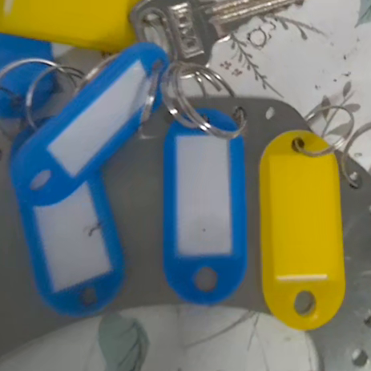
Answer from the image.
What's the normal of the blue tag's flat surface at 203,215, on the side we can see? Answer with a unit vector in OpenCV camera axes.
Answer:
x=-0.06, y=-0.12, z=-0.99
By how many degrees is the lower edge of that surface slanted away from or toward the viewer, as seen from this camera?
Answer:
4° toward the viewer.
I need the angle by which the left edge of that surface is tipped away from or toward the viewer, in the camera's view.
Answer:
1° away from the viewer.
